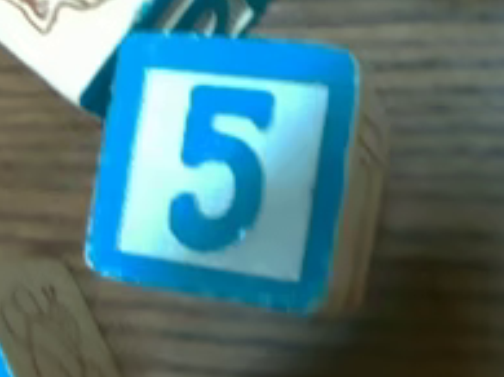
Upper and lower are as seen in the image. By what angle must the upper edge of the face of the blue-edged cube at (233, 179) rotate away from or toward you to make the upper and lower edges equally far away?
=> turn it 8° toward me
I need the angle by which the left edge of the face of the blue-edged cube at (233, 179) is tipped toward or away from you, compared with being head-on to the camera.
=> 13° away from me
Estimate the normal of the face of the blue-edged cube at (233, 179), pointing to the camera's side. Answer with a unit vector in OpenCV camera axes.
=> [-0.20, -0.13, -0.97]
